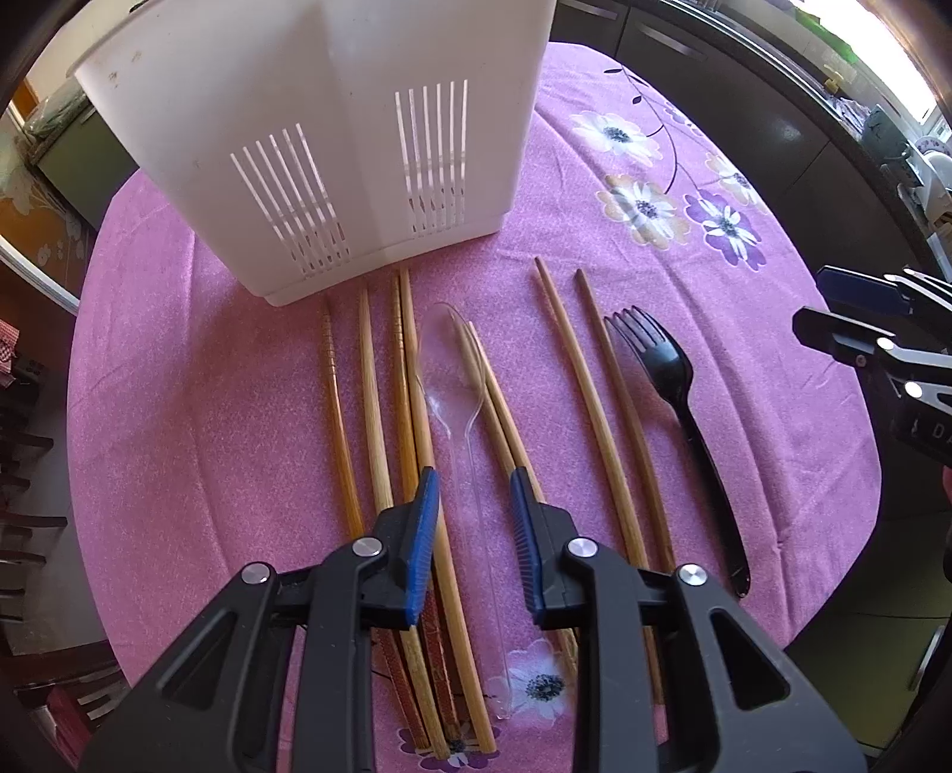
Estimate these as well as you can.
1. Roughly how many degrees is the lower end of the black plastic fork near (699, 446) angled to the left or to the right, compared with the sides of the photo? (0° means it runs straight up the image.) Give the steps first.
Ends: lower (743, 596); upper (631, 302)
Result: 21° right
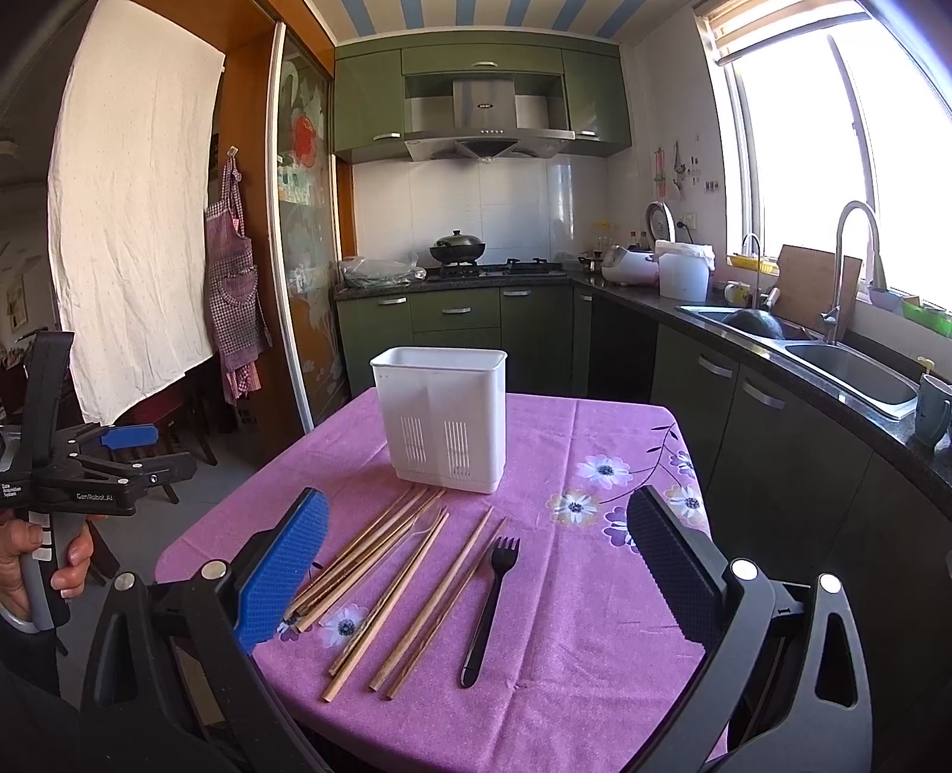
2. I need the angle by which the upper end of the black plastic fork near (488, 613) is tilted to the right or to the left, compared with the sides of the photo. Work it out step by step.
Ends: upper (509, 536); lower (464, 688)
Result: 17° right
